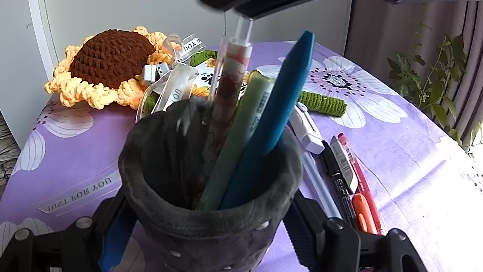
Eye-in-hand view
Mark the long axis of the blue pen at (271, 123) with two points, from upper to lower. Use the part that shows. (312, 33) and (224, 211)
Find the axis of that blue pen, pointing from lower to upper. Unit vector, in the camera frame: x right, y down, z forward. [0.37, -0.81, -0.46]
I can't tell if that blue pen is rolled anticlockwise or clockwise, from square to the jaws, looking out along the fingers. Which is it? Clockwise.
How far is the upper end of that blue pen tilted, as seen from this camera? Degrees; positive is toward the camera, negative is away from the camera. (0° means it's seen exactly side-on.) 26
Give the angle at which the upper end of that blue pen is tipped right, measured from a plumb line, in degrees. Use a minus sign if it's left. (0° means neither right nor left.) 17
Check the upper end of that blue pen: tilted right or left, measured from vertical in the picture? Right.
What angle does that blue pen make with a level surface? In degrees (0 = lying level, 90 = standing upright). 69°.
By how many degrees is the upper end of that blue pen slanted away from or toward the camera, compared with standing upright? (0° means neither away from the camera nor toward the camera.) Away by 13°.
